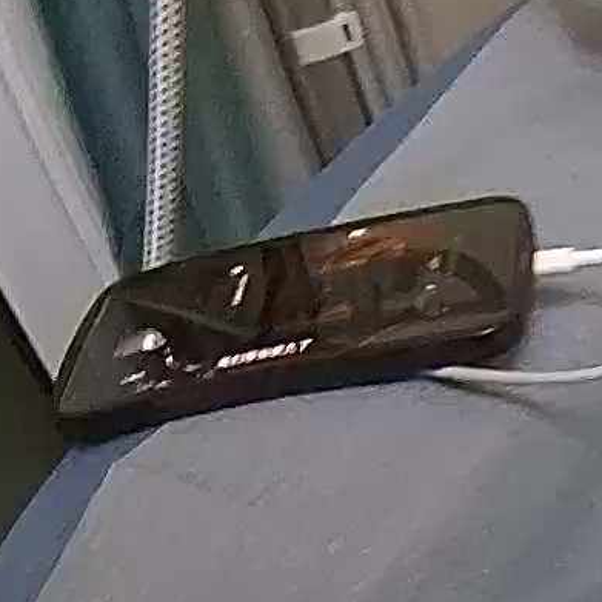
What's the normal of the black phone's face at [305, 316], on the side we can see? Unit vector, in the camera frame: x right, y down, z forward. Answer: [-0.30, -0.78, -0.55]
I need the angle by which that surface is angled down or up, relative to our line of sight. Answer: 54° up
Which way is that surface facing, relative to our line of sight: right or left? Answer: Left
